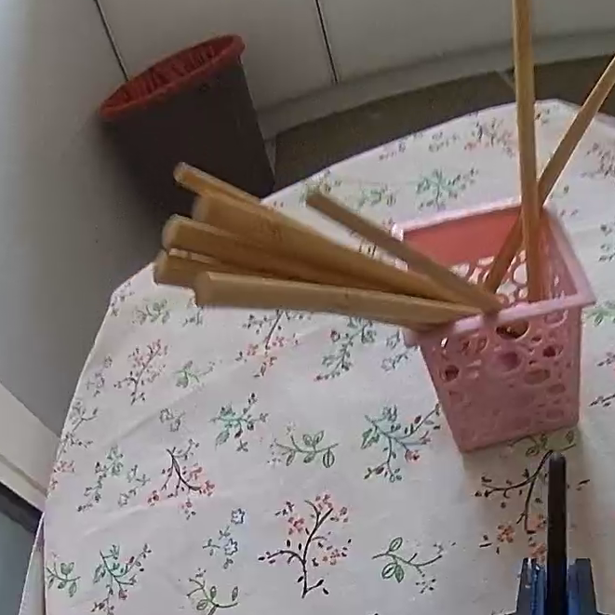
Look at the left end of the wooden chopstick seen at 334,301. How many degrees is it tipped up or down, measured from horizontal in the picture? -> 7° up
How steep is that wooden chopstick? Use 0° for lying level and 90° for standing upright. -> 50°
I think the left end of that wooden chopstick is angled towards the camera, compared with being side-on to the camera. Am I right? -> yep
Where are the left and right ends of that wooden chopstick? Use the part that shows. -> 193,286 and 477,320
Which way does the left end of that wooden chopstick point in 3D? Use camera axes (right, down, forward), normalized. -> (-0.67, -0.07, -0.74)
